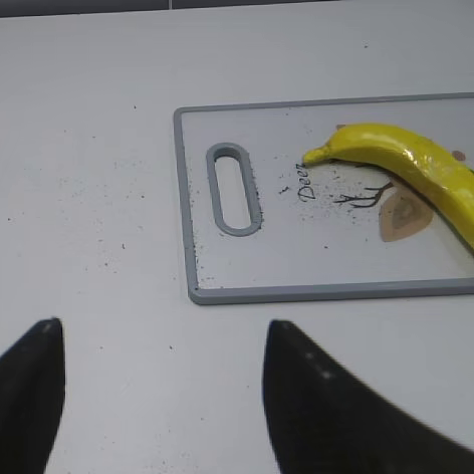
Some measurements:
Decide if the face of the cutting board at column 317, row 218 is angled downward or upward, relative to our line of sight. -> upward
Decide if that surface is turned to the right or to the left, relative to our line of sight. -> to the right
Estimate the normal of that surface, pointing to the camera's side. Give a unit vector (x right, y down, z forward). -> x=0.09, y=-0.60, z=-0.79
